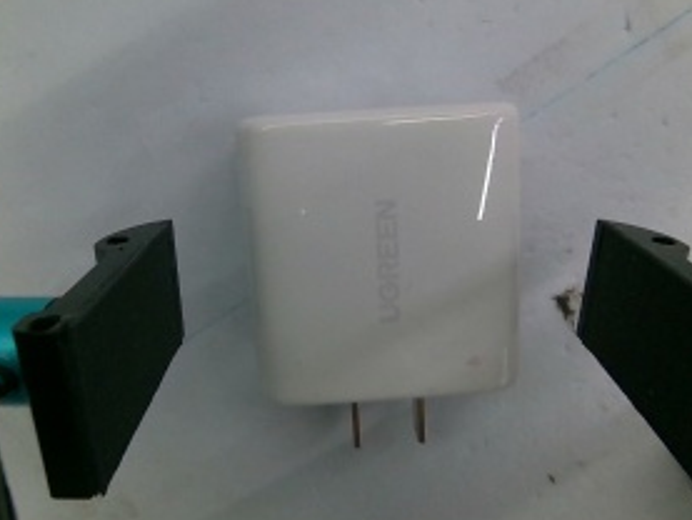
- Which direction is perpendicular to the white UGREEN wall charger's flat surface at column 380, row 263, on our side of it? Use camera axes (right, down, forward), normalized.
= [0.06, 0.19, -0.98]
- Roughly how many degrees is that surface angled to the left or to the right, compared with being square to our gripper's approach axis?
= 2 deg right.
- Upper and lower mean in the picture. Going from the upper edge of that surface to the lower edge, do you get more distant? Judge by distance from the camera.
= Yes.
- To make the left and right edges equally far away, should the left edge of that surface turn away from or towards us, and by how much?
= Turn it 7 deg away from us.
